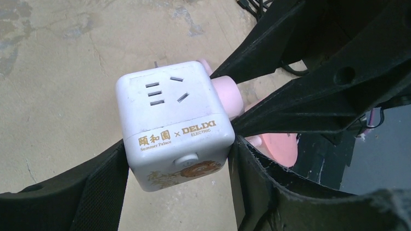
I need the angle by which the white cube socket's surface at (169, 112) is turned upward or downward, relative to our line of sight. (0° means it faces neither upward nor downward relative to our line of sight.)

Upward by 27 degrees

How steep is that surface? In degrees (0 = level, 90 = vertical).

25 degrees

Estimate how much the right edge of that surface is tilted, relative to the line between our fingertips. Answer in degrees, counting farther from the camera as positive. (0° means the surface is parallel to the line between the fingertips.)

2

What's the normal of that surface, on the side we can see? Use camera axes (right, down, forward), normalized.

[0.08, -0.45, -0.89]

